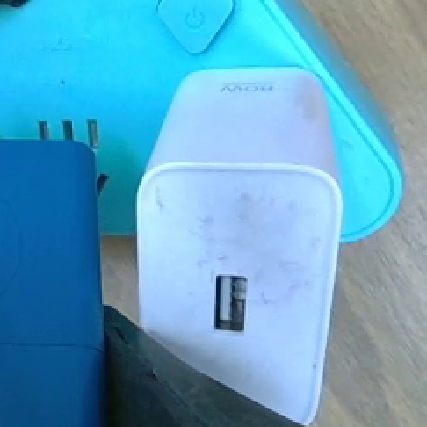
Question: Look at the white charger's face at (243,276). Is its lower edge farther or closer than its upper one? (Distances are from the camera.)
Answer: Farther.

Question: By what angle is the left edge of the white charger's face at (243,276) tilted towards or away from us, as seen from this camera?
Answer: Away from us by 3 degrees.

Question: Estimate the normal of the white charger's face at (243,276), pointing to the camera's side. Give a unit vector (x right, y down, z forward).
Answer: (-0.08, 0.43, -0.90)

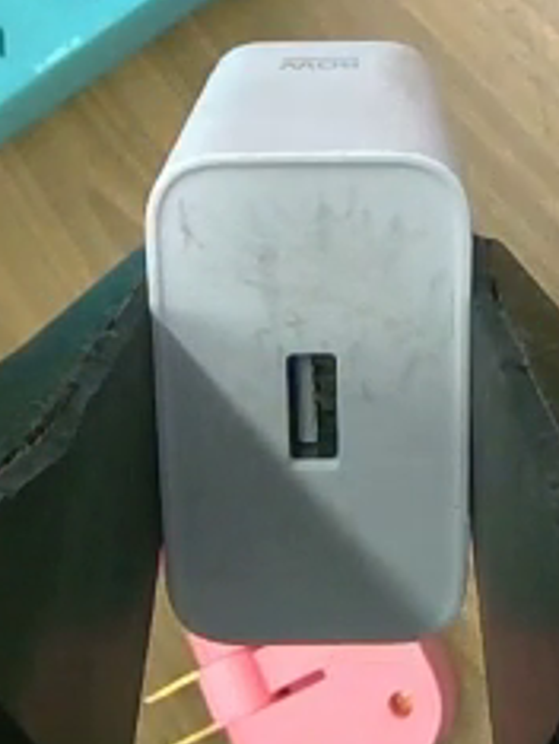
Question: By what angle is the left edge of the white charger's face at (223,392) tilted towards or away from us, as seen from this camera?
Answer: Away from us by 6 degrees.

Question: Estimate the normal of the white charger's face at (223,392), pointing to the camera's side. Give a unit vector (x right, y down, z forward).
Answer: (-0.06, 0.32, -0.94)

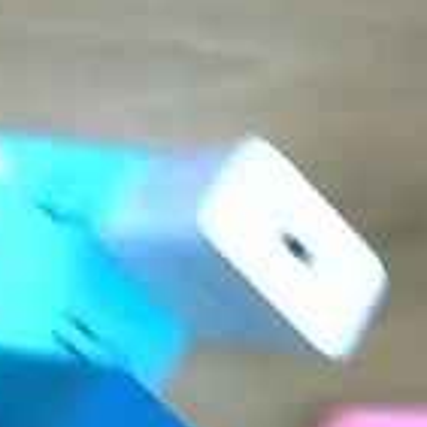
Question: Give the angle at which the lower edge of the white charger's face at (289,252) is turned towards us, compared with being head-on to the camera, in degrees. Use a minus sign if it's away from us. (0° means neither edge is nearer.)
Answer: 2

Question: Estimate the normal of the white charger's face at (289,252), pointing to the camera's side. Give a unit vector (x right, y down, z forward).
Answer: (0.55, -0.05, -0.83)

